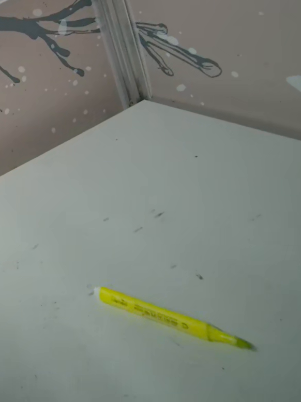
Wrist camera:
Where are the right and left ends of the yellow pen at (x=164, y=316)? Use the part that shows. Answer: (x=253, y=348) and (x=94, y=291)
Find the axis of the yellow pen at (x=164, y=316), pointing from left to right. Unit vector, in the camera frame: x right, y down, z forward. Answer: [0.97, 0.08, -0.24]
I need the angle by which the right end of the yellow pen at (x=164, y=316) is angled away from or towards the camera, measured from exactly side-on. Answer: 13 degrees towards
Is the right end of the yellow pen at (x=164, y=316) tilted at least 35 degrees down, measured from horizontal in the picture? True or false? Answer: false
